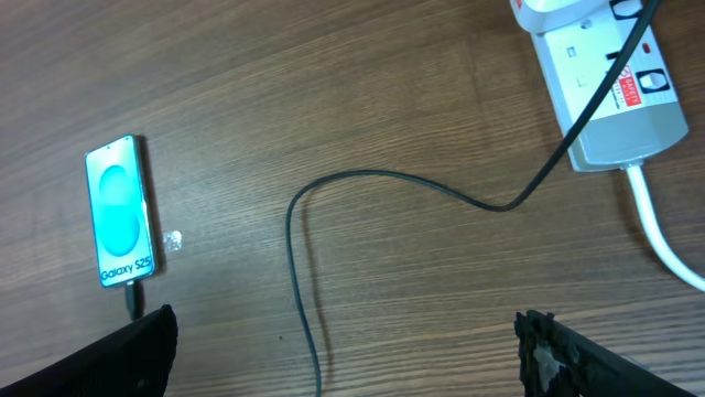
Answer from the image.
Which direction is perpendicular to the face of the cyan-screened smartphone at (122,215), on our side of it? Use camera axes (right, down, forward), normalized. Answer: x=-0.28, y=-0.11, z=-0.95
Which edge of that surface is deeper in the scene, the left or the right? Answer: Left
